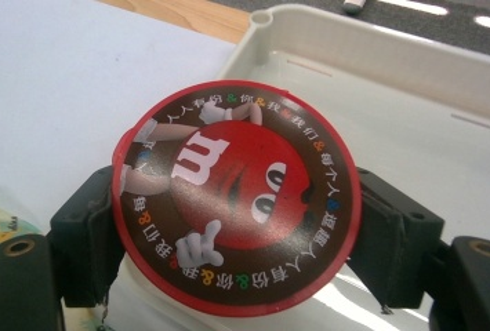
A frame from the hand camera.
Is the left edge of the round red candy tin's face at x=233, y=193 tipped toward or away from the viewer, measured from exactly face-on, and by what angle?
4° toward the viewer.

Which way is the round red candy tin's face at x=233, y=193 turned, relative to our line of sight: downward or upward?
Upward.

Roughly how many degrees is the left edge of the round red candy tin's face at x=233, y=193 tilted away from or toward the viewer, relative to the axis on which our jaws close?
2° away from the viewer.

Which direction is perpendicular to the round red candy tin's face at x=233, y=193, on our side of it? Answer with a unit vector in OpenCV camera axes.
[0.10, -0.33, -0.94]

